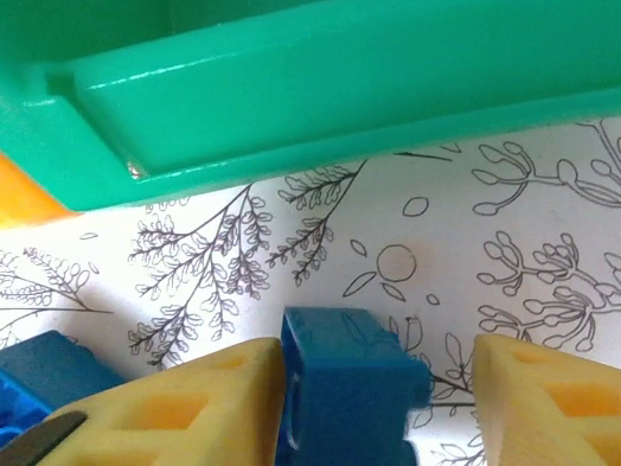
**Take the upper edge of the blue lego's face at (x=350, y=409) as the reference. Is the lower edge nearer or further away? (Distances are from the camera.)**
Further away.

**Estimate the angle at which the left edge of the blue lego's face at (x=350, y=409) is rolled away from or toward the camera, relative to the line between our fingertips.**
6° toward.

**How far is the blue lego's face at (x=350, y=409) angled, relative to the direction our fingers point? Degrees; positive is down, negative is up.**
-16

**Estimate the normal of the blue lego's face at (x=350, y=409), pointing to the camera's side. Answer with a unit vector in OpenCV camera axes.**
x=-0.03, y=0.26, z=-0.97

